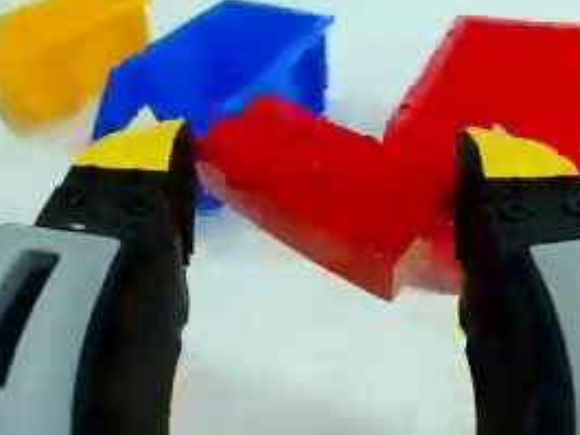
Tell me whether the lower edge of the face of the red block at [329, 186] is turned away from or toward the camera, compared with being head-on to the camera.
Toward.
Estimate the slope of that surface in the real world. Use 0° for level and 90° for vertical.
5 degrees.
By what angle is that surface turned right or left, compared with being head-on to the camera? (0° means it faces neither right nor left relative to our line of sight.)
Left by 3 degrees.
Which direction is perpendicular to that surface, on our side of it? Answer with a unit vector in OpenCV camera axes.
[-0.09, -0.57, -0.82]
